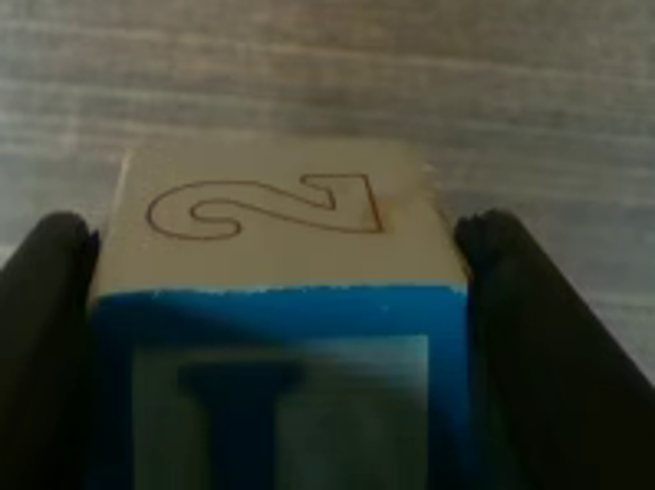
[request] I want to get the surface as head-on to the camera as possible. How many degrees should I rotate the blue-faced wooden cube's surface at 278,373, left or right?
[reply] Turn it left by 4°.
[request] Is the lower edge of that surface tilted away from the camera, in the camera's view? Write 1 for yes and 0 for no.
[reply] 1
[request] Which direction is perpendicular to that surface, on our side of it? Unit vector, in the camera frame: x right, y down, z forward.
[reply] (0.10, 0.41, -0.91)
